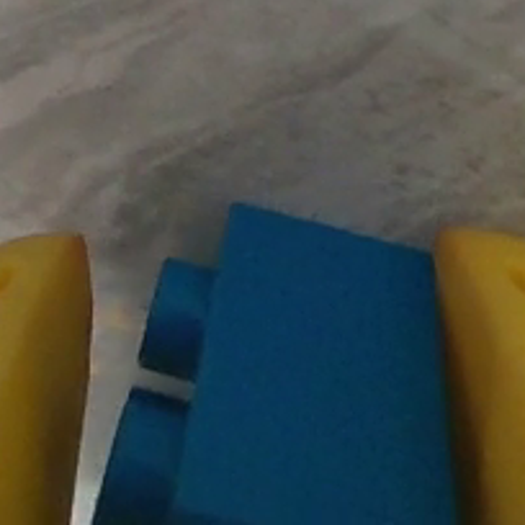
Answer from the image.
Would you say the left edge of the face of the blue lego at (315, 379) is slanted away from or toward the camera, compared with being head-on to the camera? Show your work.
Normal (right, down, forward): x=0.17, y=-0.68, z=-0.71
Result: Toward the camera
